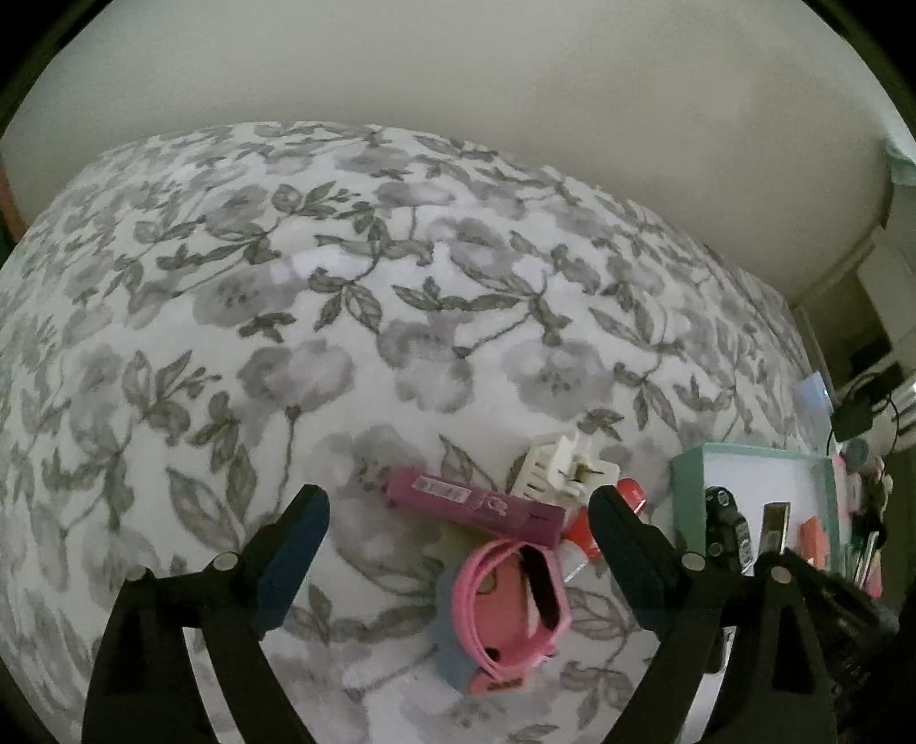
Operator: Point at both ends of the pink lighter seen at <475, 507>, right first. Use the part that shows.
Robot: <562, 532> and <390, 478>
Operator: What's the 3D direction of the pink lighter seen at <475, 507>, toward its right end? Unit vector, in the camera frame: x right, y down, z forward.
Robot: x=0.88, y=0.14, z=-0.45
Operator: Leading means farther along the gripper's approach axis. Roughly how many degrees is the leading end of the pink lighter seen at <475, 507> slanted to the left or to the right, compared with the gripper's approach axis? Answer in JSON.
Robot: {"direction": "left", "degrees": 61}
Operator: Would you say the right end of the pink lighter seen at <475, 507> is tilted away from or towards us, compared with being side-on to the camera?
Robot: towards
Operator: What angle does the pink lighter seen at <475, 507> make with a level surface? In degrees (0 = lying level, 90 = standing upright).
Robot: 30 degrees
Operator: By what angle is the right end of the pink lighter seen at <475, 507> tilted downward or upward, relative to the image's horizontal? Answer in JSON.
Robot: {"direction": "down", "degrees": 17}
